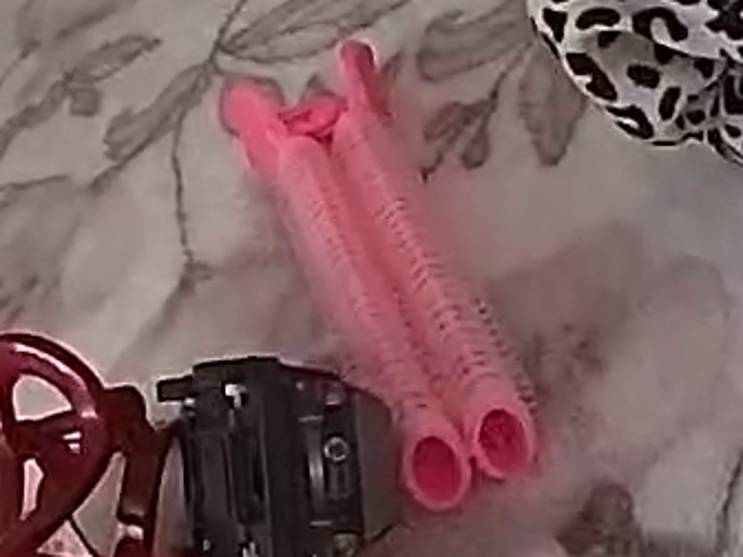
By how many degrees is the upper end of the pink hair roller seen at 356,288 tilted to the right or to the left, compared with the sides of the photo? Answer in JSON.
{"direction": "left", "degrees": 26}

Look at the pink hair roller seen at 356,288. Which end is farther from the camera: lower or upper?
upper

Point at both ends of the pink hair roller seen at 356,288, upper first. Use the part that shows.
253,73 and 460,502

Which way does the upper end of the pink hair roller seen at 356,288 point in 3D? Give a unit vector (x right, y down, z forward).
[-0.33, -0.66, 0.68]

